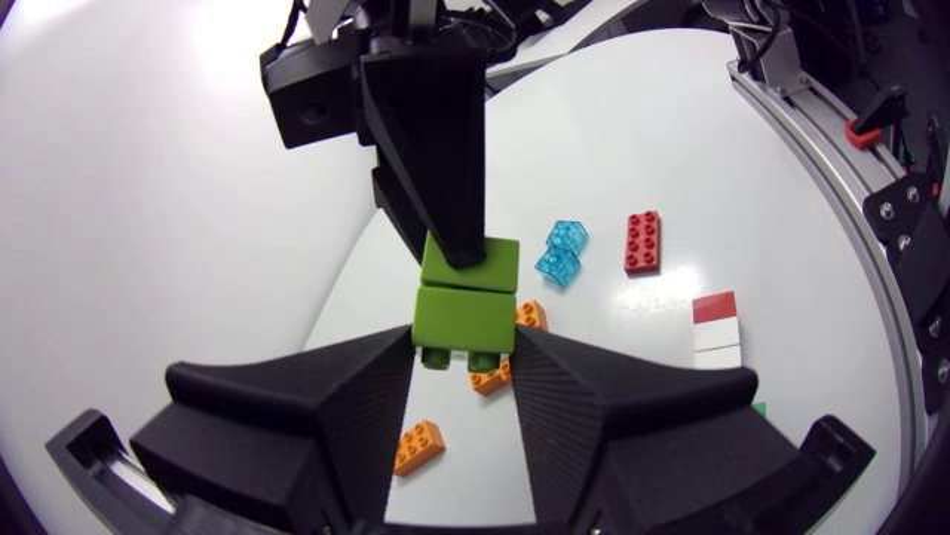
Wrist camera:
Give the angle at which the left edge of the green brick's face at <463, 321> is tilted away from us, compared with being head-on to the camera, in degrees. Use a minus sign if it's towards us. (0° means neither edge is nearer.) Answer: -2
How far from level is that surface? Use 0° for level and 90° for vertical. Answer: 50°.
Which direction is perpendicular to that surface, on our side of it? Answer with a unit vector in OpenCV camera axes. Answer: x=0.07, y=-0.27, z=-0.96
